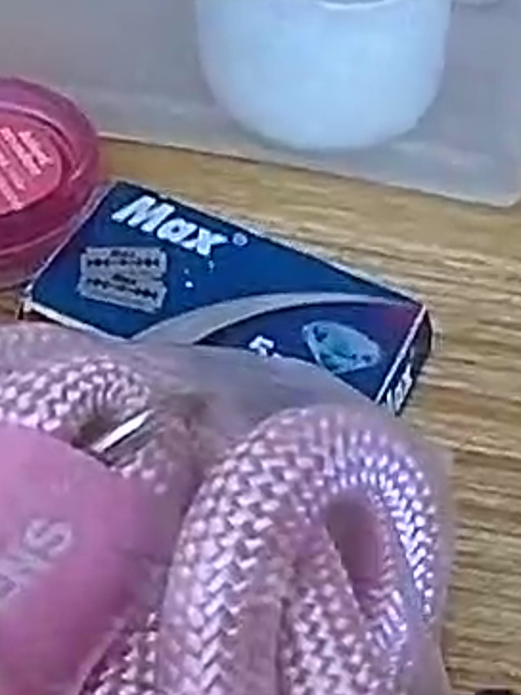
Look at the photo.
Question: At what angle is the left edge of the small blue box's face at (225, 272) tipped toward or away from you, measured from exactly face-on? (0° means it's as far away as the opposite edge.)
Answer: Toward by 7°

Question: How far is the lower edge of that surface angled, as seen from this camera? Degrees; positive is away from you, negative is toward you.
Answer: -45

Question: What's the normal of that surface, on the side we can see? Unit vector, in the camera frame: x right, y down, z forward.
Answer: [0.12, -0.65, -0.75]

